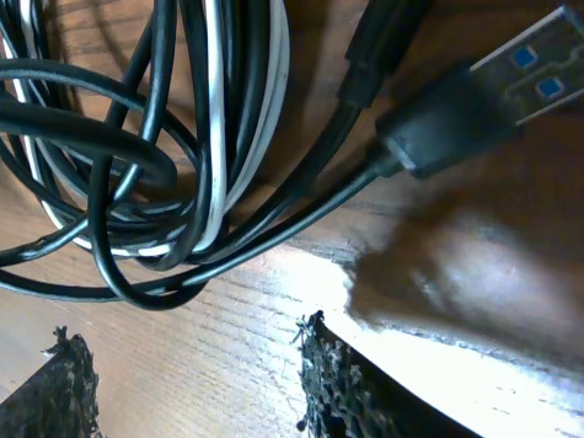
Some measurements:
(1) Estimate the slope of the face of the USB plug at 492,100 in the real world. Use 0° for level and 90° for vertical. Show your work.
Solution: Normal (right, down, forward): (-0.34, 0.27, -0.90)
Up: (-0.46, 0.32, -0.83)
Result: 8°
